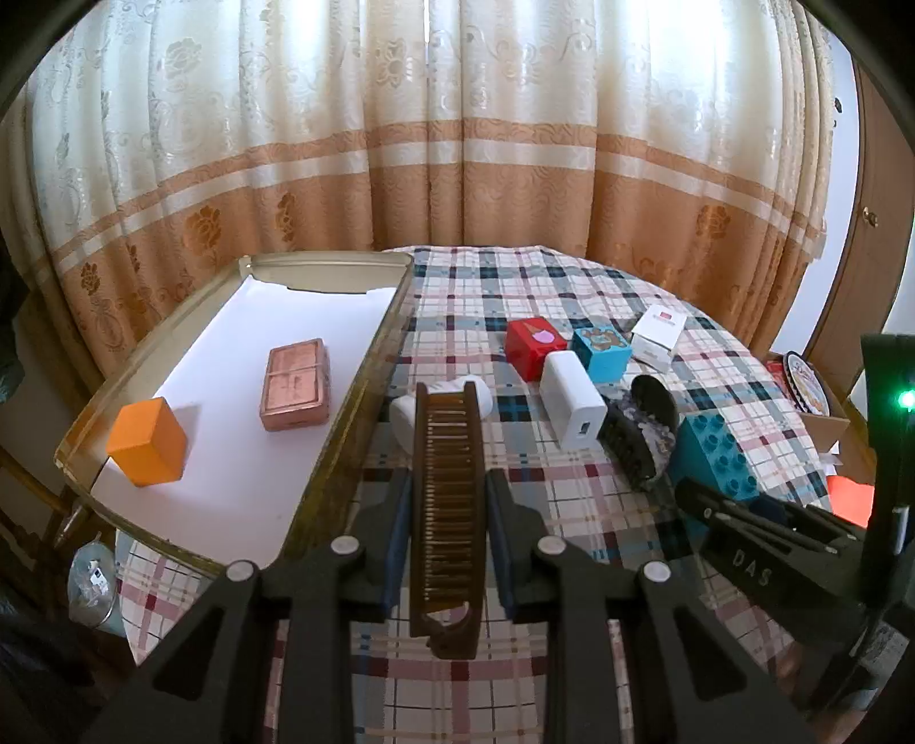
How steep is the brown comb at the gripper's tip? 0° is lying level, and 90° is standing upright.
10 deg
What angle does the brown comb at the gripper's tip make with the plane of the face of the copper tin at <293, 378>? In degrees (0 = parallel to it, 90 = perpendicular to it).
10 deg
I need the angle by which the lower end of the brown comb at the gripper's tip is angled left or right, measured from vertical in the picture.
1 deg left
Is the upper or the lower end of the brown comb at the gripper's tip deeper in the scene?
the upper end
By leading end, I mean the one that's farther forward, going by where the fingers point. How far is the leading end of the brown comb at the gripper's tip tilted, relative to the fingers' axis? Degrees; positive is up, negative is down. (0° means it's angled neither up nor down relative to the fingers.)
39
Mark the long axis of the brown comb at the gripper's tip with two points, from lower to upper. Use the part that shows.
<443, 660> and <451, 382>
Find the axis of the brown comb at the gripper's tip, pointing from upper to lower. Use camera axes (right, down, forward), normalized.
[-0.01, 0.77, -0.63]
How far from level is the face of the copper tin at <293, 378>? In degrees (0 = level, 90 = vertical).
3 deg
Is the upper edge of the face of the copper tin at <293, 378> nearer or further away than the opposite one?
further away
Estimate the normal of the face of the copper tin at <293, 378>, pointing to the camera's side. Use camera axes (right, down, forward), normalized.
[0.03, -0.76, -0.65]
